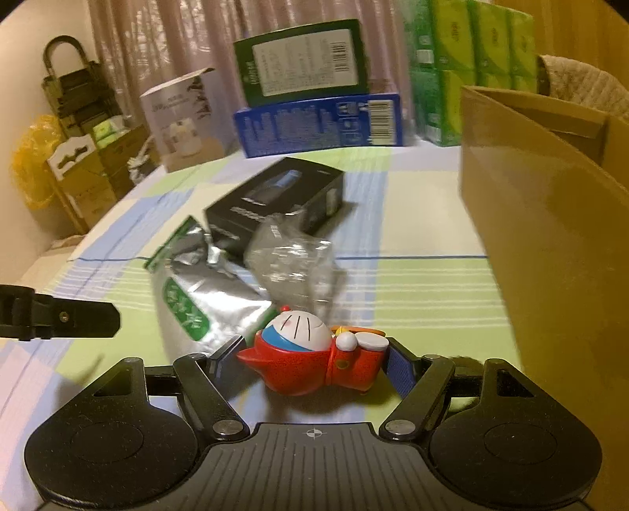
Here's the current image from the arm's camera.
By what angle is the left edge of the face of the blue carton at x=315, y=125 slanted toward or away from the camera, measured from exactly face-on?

Away from the camera by 12 deg.

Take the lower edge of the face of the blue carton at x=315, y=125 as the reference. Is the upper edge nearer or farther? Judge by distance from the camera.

Nearer.

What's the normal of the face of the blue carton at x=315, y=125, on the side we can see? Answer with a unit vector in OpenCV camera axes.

x=-0.20, y=0.63, z=-0.75

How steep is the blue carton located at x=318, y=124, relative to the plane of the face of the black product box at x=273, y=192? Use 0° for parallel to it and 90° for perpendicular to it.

9 deg.

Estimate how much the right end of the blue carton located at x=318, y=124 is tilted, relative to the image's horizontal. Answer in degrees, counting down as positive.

-6

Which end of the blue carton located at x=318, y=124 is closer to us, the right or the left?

The right end.

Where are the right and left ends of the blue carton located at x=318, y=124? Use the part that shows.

x=401, y=118 and x=236, y=137

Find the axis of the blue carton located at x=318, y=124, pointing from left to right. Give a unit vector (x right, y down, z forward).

x=0.96, y=-0.01, z=-0.26

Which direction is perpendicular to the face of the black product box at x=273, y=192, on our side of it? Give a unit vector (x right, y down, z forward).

x=-0.03, y=-0.71, z=-0.70

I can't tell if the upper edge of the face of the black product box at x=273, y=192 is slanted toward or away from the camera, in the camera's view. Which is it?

Away from the camera.

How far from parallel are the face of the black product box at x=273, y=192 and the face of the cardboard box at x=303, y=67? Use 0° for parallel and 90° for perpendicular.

87 deg.

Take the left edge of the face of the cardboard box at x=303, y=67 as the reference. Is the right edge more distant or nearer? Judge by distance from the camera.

Nearer.

